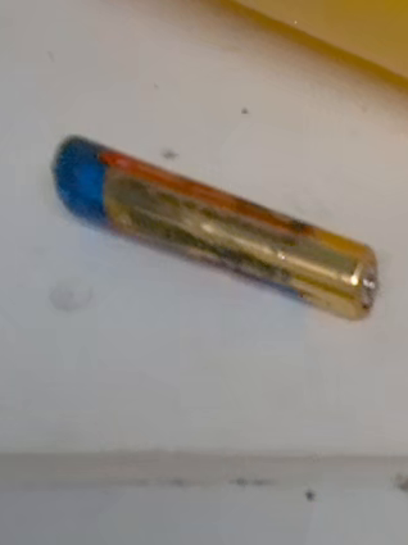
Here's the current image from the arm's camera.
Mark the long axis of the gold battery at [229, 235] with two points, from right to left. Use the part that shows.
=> [377, 290] and [52, 169]
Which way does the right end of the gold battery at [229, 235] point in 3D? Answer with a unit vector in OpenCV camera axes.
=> (0.90, 0.22, -0.38)
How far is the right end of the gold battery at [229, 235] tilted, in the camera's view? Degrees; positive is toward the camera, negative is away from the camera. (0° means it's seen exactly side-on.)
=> 21
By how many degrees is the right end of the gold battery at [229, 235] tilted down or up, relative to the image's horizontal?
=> 21 degrees down
